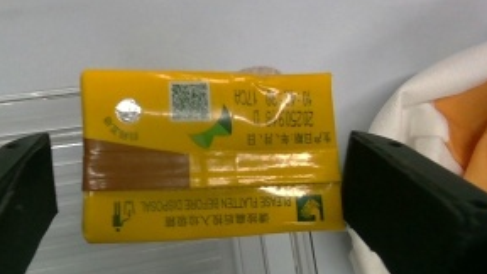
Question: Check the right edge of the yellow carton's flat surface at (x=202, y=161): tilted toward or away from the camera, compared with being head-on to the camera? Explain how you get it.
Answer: Normal (right, down, forward): x=0.31, y=-0.04, z=-0.95
Result: away

